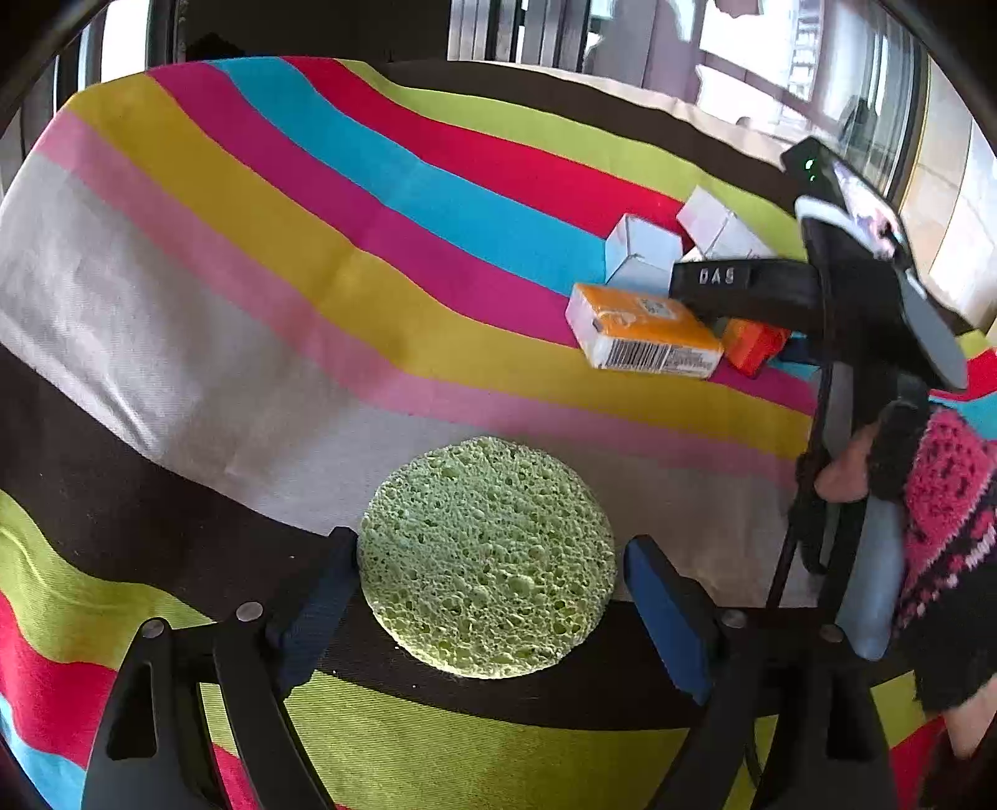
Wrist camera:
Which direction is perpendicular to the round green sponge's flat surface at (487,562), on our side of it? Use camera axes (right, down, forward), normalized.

[0.04, -0.47, -0.88]

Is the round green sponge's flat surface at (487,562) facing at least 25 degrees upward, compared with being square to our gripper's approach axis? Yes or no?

yes

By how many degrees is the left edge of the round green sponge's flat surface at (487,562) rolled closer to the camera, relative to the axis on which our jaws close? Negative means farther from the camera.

1

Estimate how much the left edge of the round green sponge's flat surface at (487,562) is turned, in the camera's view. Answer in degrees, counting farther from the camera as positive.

-1

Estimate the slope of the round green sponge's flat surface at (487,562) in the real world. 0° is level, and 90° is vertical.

14 degrees

